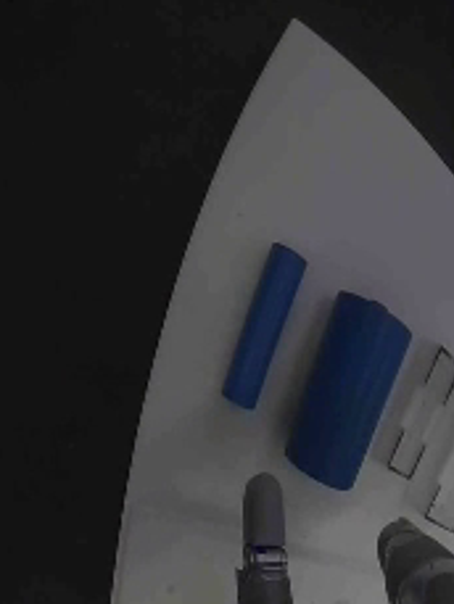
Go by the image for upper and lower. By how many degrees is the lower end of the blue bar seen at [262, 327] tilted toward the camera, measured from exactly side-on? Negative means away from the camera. 3
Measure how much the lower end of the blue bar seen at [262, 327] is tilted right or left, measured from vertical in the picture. left by 20 degrees
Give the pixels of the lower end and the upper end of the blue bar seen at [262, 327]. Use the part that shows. [236, 404] and [291, 250]
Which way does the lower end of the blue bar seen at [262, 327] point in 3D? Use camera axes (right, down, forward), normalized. x=-0.37, y=0.92, z=-0.07
